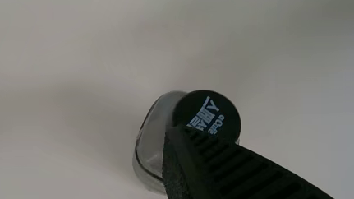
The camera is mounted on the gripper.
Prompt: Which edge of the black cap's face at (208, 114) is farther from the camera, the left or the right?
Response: right

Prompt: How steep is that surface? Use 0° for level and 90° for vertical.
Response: 1°

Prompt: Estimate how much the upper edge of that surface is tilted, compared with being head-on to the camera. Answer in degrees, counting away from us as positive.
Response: 18

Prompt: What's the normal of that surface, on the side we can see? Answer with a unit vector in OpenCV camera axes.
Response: [0.18, -0.35, -0.92]

